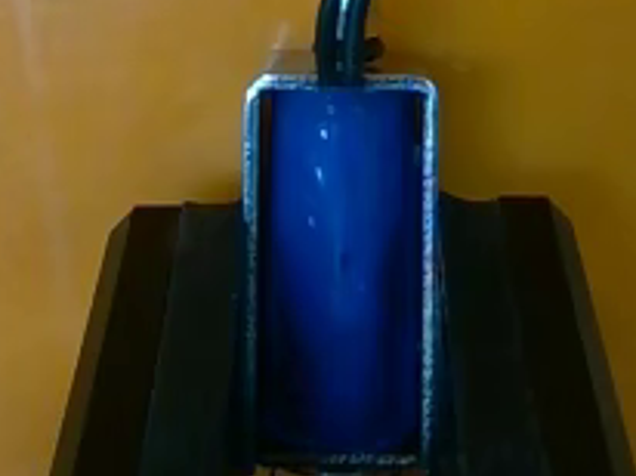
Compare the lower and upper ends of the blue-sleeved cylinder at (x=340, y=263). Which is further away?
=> The lower end.
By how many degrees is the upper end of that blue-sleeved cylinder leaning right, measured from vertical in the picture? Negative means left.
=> -1
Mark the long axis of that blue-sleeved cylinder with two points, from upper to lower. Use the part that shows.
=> (x=337, y=89) and (x=344, y=458)
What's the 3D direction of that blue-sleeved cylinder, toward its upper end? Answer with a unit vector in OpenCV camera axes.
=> x=-0.02, y=-0.99, z=-0.17
